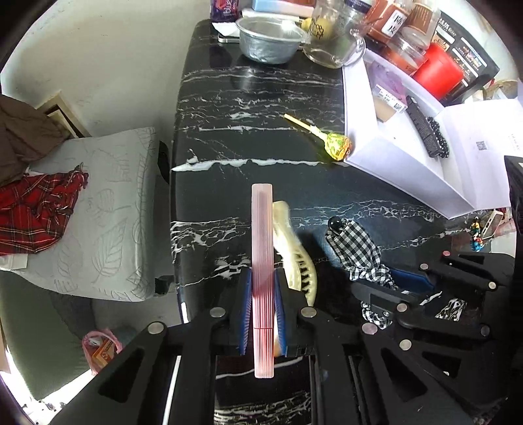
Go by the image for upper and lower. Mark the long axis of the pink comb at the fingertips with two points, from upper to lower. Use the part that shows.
(261, 183) and (263, 378)
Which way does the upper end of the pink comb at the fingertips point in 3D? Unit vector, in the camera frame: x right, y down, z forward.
(-0.01, -0.97, 0.23)
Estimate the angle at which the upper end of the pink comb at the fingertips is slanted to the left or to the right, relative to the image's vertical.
0 degrees
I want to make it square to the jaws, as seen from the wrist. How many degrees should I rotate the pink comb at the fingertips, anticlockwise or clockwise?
Turn it 1 degree clockwise
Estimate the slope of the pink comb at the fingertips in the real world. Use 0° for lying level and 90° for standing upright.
2 degrees
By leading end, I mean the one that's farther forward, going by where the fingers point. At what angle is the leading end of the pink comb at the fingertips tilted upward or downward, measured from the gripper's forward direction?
64 degrees upward
